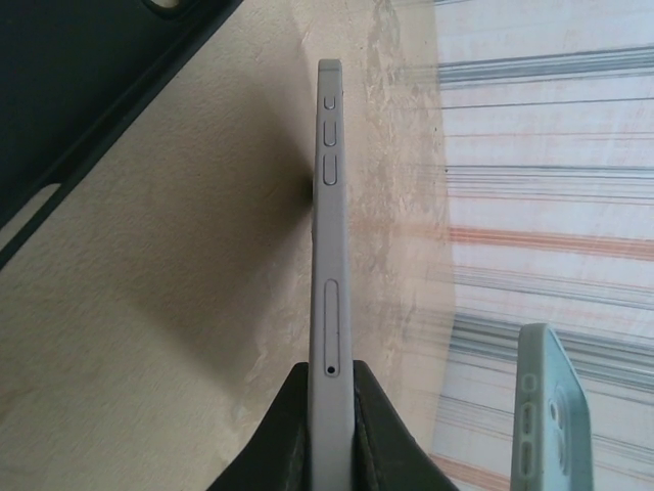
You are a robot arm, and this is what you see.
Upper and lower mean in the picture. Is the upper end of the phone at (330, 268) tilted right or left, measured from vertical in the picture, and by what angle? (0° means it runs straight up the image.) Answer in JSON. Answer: {"direction": "none", "degrees": 0}
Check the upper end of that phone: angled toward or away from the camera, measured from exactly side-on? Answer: Away
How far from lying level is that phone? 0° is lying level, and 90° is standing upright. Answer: 19 degrees
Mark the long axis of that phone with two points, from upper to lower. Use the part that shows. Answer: (329, 59) and (332, 490)
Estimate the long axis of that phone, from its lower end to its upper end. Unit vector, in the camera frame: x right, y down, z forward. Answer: x=0.00, y=-0.83, z=0.56
